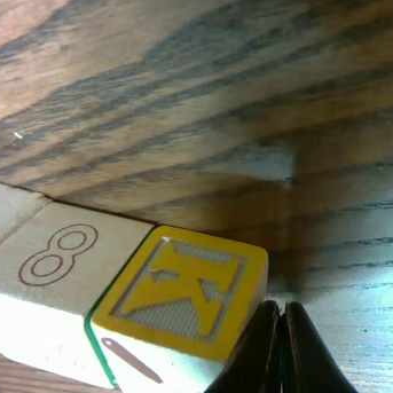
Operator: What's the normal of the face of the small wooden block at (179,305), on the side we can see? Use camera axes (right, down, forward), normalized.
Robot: (-0.09, -0.73, -0.68)
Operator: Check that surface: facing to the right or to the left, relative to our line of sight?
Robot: To the left
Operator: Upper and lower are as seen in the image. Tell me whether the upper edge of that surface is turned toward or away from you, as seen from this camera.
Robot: Away from me
